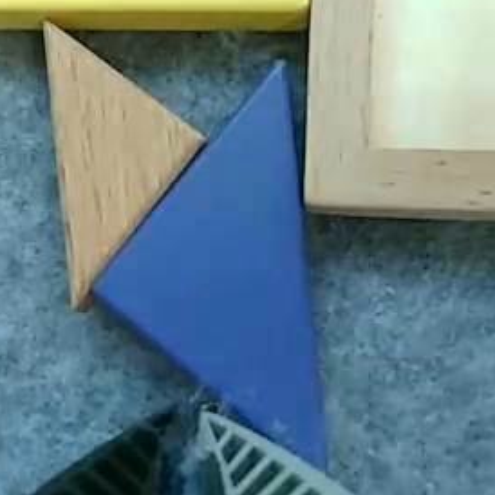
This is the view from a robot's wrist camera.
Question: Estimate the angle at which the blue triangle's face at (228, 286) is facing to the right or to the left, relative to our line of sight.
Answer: 4° to the left

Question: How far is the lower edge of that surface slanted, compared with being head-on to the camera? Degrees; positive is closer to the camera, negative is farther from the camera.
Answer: 6

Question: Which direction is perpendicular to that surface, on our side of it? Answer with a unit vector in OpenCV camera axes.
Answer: x=-0.05, y=-0.15, z=-0.99

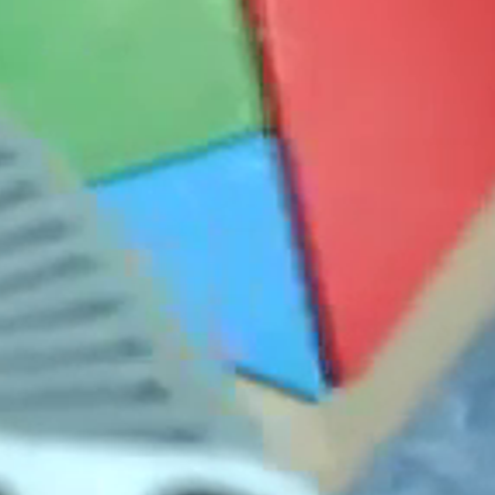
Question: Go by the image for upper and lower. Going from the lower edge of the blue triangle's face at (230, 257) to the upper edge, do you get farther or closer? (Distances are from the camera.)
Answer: closer

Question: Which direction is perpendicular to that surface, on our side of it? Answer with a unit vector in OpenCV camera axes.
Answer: x=0.40, y=0.53, z=-0.74

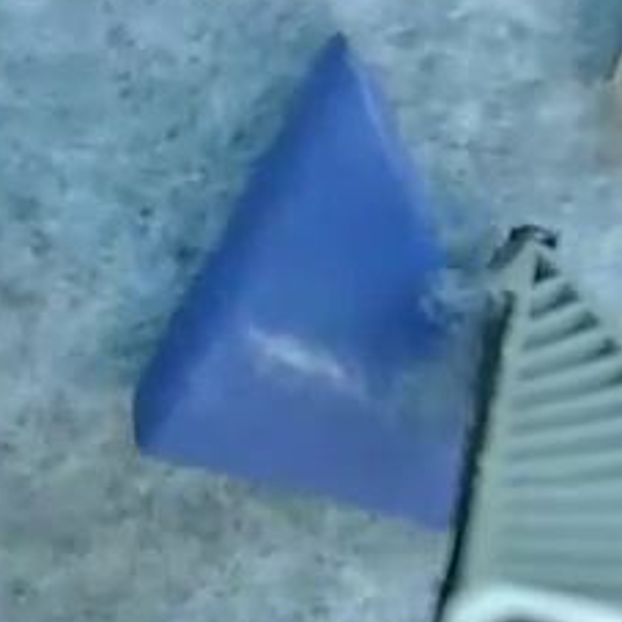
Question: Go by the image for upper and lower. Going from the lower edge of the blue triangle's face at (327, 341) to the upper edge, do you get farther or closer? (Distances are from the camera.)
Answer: closer

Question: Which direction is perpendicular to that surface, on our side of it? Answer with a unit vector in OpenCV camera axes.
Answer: x=0.20, y=0.60, z=-0.77

